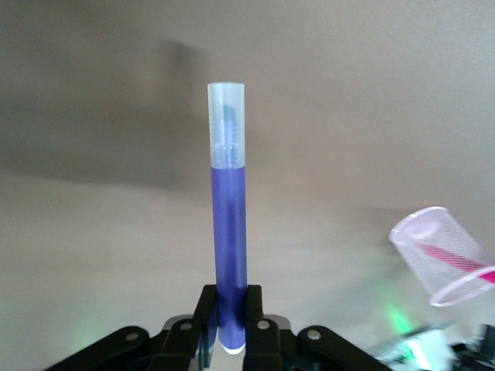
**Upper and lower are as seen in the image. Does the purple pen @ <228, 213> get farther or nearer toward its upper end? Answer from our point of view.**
nearer

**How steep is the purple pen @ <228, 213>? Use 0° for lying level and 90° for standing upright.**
30°

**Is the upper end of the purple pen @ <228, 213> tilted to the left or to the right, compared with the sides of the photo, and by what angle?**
1° left

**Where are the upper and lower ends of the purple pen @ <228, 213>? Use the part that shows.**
<225, 83> and <232, 353>

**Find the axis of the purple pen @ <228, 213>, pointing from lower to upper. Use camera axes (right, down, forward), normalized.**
[-0.01, -0.97, -0.23]

